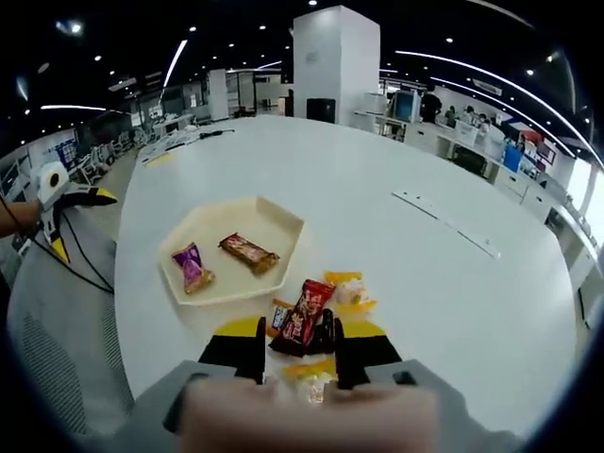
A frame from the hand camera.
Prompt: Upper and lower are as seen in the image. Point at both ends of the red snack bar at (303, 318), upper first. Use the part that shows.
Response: (321, 281) and (284, 355)

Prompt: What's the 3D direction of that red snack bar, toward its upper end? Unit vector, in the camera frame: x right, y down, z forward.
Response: x=0.40, y=-0.56, z=0.73

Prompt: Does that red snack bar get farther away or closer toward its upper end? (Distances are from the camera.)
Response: farther away

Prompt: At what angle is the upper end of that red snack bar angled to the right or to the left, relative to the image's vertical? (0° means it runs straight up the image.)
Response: 27° right

